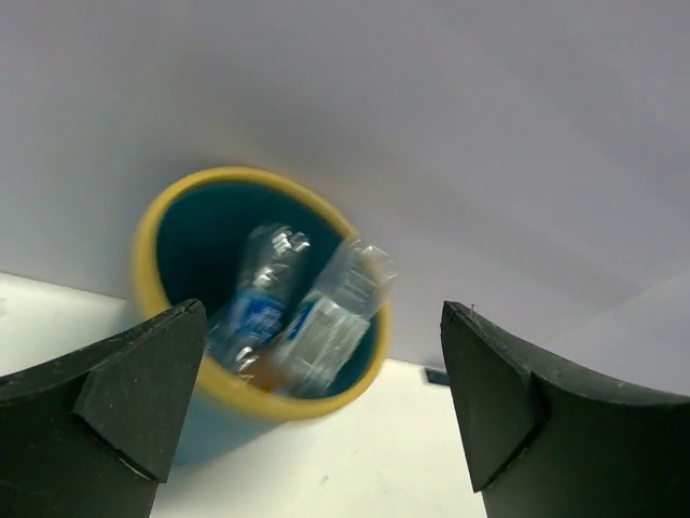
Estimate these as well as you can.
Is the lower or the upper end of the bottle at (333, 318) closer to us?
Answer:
lower
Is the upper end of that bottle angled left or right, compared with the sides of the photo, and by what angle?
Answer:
right by 33 degrees
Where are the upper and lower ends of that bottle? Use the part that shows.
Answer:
(378, 248) and (286, 390)
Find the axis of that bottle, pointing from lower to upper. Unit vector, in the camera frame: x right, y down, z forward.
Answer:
(0.54, -0.80, 0.28)
